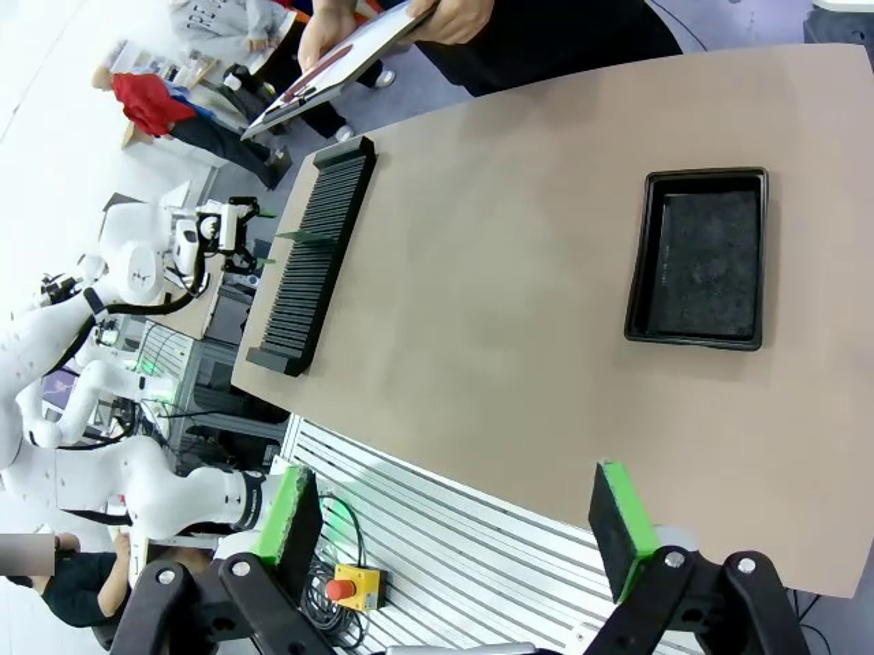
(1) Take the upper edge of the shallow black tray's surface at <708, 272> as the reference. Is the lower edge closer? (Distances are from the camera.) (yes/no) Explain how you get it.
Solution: Normal (right, down, forward): [-0.66, -0.29, -0.69]
Result: yes
